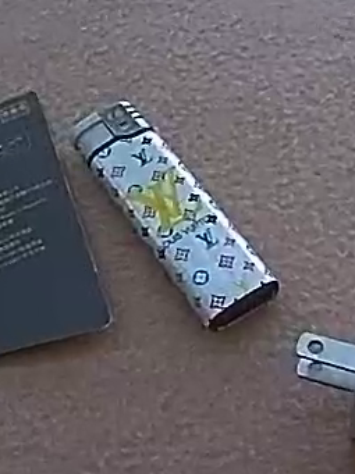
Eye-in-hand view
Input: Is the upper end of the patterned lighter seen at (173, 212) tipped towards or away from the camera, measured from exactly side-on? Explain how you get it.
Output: Ends: upper (93, 111); lower (250, 314)
Axis, lower to upper (right, down, forward): (-0.51, -0.68, 0.52)
Result: Away
